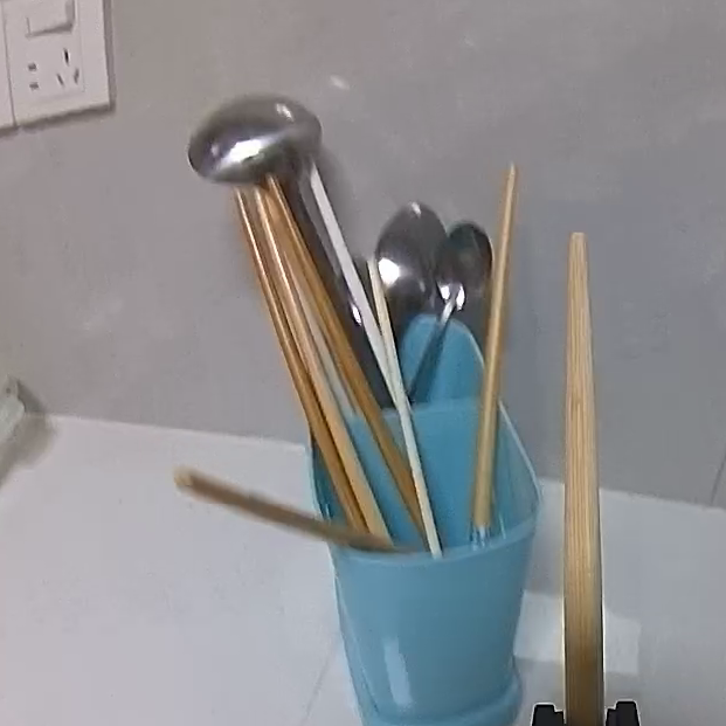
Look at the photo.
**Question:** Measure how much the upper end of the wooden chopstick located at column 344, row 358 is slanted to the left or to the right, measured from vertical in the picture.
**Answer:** 25° to the left.

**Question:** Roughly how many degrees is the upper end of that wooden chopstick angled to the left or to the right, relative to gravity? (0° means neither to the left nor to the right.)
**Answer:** 23° to the left.

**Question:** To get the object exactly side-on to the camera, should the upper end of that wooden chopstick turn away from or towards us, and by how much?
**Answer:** Turn it 3° towards us.

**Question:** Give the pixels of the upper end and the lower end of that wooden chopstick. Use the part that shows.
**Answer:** column 268, row 184 and column 428, row 532

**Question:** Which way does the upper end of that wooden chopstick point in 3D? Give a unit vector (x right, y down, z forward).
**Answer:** (-0.43, -0.90, 0.03)

